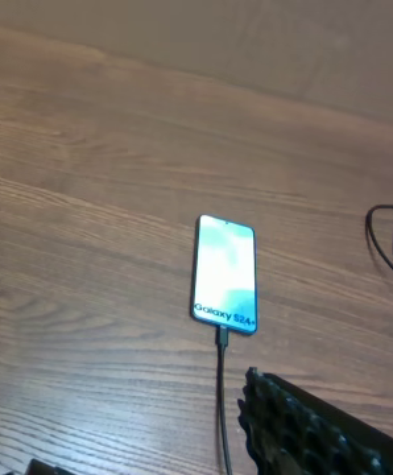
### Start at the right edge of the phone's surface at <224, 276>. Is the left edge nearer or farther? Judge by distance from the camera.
nearer

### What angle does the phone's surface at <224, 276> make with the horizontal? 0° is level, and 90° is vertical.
2°

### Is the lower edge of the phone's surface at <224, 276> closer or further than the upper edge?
closer

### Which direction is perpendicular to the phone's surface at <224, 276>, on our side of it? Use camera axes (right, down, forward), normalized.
[0.35, -0.58, -0.74]

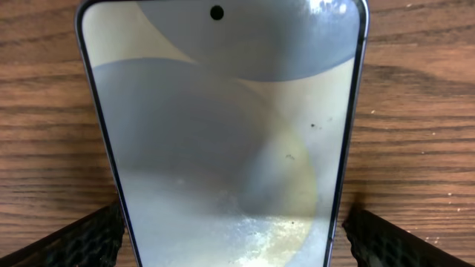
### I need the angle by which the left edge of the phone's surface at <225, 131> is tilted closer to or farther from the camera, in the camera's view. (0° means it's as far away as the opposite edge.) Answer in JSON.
{"direction": "farther", "degrees": 5}

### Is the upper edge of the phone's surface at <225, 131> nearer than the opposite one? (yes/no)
yes

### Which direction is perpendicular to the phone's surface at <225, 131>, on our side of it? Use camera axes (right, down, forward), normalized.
[-0.03, 0.38, -0.93]

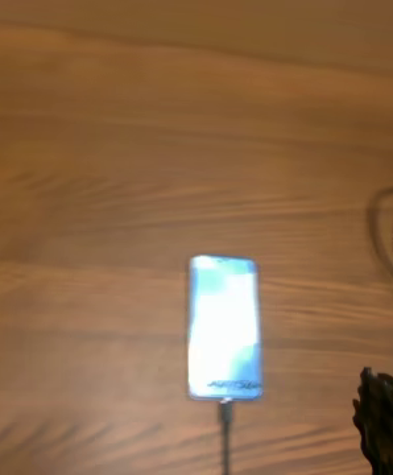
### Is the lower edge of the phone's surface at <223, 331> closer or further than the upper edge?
closer

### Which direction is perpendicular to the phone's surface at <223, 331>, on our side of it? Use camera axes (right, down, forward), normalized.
[0.21, -0.42, -0.88]

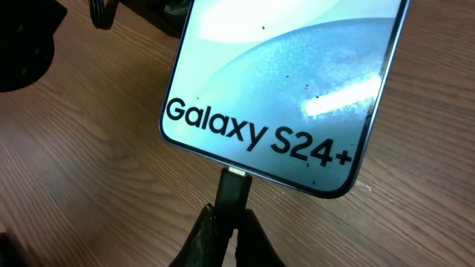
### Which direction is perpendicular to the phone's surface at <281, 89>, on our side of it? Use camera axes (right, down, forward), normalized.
[-0.29, -0.05, -0.96]

